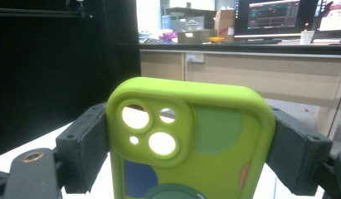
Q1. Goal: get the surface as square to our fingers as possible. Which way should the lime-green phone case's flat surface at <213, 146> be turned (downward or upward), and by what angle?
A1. turn it down by 2°

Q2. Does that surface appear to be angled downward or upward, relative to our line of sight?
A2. down

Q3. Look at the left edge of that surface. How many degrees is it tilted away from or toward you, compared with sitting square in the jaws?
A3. away by 7°

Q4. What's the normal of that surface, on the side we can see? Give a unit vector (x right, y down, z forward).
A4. x=-0.08, y=0.27, z=-0.96

